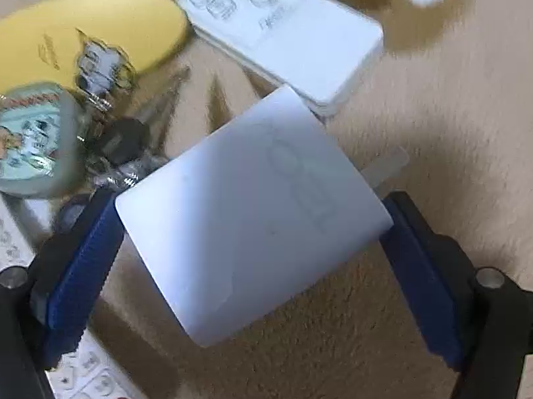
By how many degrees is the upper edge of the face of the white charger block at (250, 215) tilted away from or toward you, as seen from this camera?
6 deg away from me.

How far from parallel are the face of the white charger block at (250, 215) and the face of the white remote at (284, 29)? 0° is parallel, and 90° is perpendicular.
9 deg.

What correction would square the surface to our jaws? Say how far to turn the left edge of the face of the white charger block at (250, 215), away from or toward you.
Turn it 7 deg toward me.

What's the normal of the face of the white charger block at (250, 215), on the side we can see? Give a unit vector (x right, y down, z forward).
[-0.08, -0.14, -0.99]

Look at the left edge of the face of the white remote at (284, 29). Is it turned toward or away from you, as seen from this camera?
Away from me.

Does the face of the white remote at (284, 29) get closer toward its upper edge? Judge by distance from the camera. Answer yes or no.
No.

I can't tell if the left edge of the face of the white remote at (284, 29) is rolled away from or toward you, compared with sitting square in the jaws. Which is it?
Away from me.

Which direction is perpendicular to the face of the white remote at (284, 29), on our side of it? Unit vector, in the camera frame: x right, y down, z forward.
[-0.20, -0.24, -0.95]

